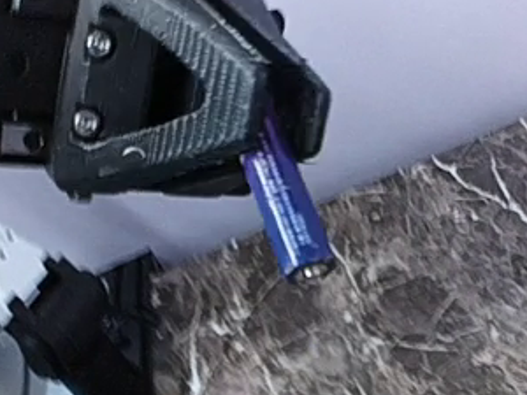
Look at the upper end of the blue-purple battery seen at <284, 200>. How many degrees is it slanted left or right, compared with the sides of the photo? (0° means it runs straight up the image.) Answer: 19 degrees left.
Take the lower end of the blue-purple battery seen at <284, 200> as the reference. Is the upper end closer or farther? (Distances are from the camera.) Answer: Farther.
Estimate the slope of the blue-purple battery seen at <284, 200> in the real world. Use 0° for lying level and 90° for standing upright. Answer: 33 degrees.
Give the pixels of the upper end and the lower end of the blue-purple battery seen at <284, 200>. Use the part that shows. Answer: <256, 119> and <313, 280>
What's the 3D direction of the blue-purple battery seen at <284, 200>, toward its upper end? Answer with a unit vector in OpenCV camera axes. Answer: x=-0.29, y=-0.85, z=0.44
